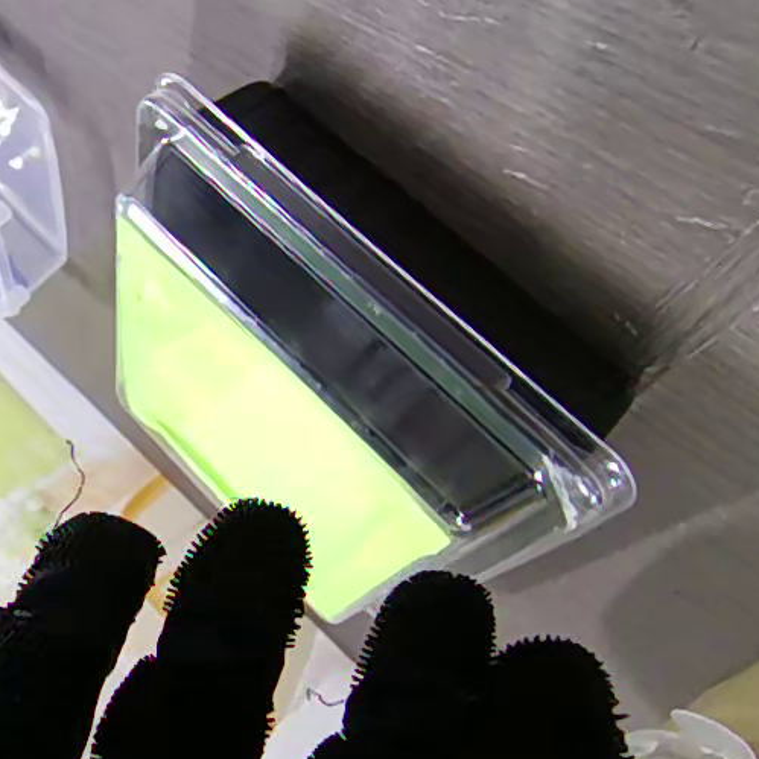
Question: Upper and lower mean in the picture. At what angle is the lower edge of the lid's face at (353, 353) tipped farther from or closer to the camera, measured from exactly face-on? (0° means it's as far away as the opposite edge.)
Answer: 9 degrees farther from the camera.

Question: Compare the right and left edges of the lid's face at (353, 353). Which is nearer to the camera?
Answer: The right edge.

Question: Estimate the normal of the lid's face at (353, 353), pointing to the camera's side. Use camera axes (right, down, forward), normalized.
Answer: [-0.32, 0.16, -0.93]

